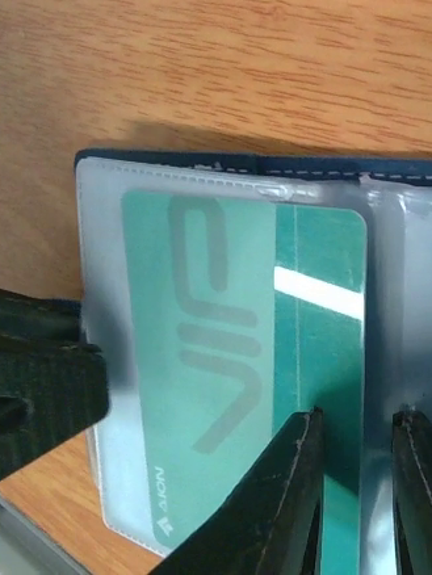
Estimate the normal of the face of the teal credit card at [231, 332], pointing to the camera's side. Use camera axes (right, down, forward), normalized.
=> [-0.64, 0.25, -0.72]
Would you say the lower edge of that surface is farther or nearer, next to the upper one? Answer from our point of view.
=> farther
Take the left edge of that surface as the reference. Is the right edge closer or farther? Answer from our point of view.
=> closer
